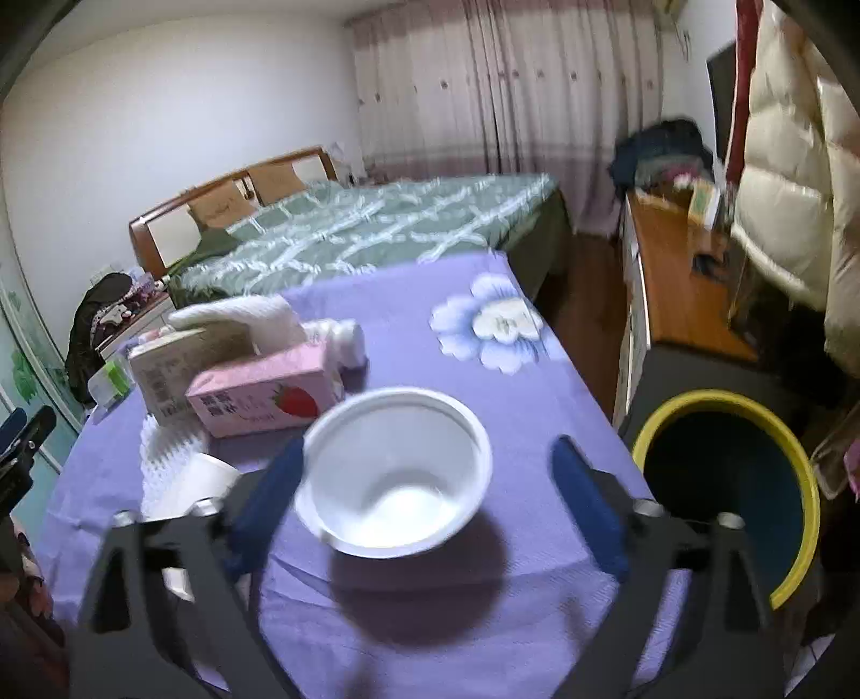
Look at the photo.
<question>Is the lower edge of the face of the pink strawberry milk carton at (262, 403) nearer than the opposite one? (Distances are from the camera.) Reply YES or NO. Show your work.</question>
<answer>Normal (right, down, forward): x=0.15, y=0.51, z=-0.85
Result: NO</answer>
